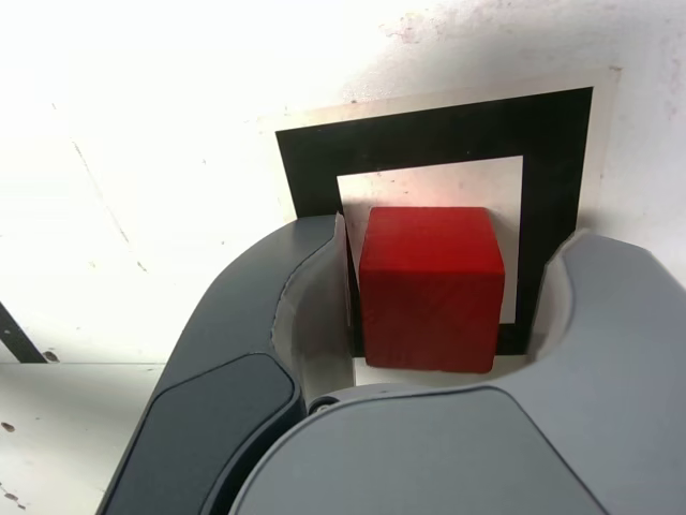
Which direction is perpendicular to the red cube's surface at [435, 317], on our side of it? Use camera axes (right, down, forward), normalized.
x=-0.17, y=0.46, z=-0.87

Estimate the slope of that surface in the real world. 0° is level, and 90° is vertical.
5 degrees

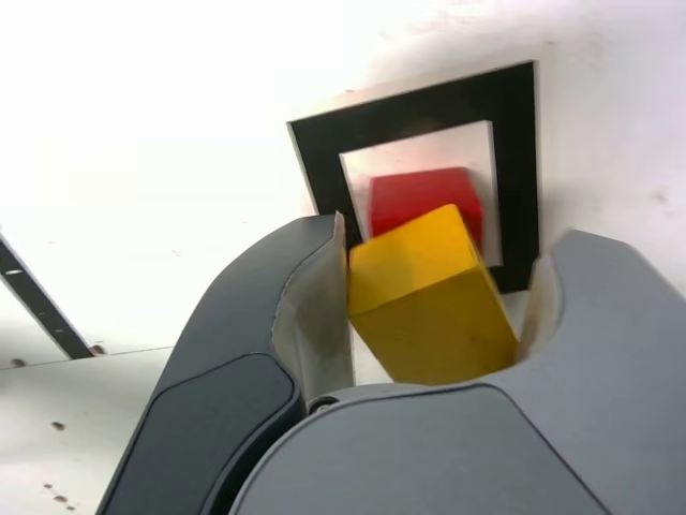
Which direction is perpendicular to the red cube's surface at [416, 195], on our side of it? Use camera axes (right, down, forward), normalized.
x=-0.16, y=-0.86, z=-0.49

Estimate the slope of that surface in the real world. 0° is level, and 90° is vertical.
88 degrees

